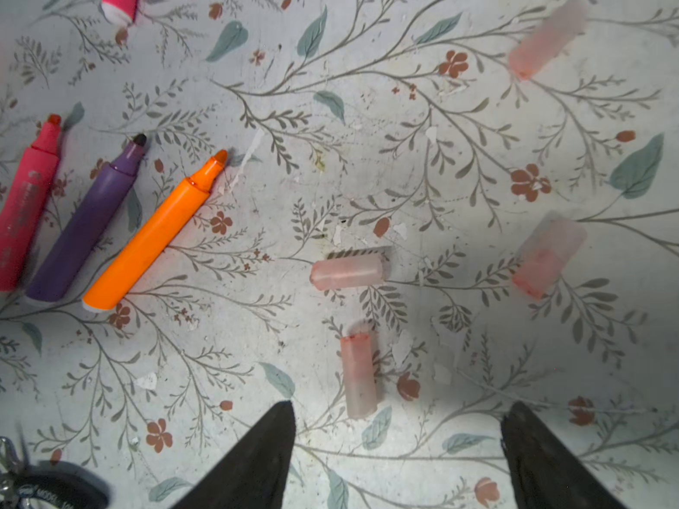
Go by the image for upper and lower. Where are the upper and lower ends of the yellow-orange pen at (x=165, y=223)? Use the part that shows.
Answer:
(x=227, y=152) and (x=90, y=310)
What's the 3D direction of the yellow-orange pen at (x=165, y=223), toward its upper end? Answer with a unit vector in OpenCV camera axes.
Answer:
[0.68, -0.71, -0.19]
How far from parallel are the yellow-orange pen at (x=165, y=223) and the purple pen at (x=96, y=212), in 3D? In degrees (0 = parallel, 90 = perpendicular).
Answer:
11 degrees
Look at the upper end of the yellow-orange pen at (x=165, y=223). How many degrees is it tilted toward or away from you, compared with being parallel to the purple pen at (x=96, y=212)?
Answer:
Toward me by 7 degrees
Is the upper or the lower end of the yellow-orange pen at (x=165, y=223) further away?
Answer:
The lower end
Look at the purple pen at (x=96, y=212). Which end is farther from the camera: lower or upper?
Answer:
The lower end
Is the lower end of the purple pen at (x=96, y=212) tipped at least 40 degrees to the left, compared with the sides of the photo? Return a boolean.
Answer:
False
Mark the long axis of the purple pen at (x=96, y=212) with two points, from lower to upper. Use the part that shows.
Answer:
(x=41, y=302) and (x=143, y=134)
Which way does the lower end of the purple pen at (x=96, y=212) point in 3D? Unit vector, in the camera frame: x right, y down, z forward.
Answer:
[-0.54, 0.83, 0.13]
